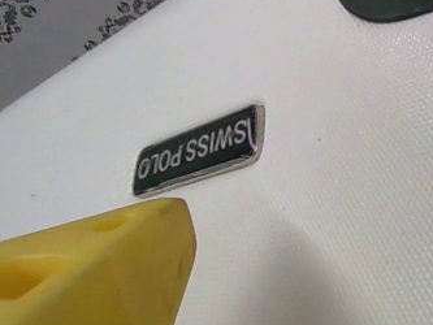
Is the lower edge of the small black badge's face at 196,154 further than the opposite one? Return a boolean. false
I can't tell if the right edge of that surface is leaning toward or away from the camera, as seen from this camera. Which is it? toward the camera
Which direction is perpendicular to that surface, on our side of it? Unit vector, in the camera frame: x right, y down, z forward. (-0.78, -0.24, -0.58)
